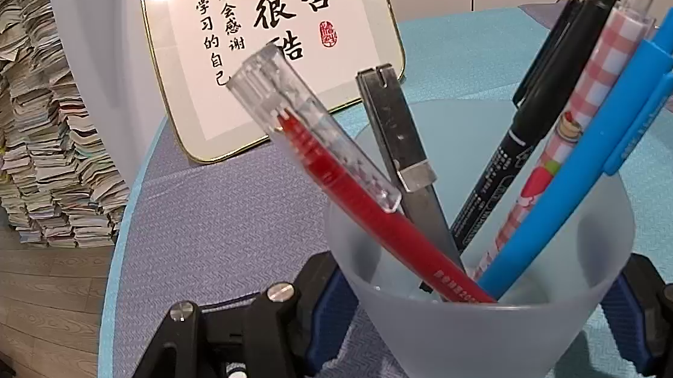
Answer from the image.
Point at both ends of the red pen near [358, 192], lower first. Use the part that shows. [484, 312] and [248, 58]
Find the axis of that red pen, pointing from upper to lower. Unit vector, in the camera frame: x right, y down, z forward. [0.64, 0.66, 0.38]
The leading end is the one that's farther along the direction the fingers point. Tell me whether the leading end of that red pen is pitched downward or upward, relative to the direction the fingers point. Down.
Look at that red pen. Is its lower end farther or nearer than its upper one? Farther.
